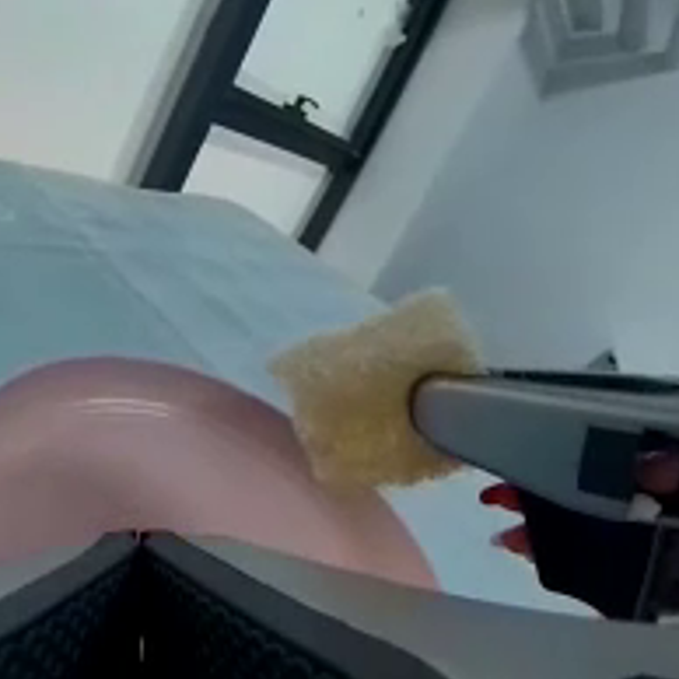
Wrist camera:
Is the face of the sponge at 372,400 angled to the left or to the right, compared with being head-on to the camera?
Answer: Left
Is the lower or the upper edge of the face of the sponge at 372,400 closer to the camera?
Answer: Upper
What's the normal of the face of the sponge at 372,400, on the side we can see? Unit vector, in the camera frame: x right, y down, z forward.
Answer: x=-0.28, y=0.18, z=-0.94
